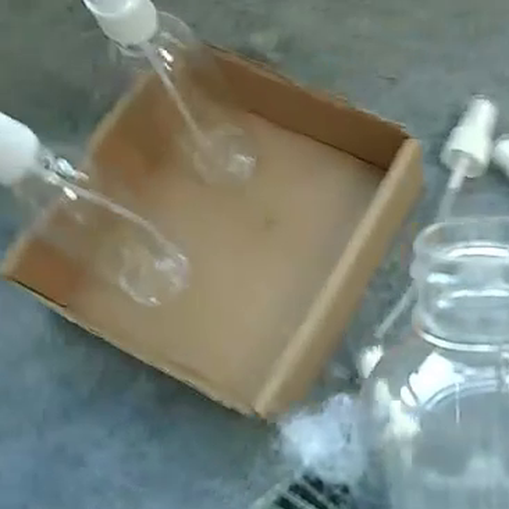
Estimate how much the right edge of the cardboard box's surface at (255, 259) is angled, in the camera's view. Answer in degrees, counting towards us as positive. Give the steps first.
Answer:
Normal (right, down, forward): (-0.35, -0.35, -0.87)
Result: 22
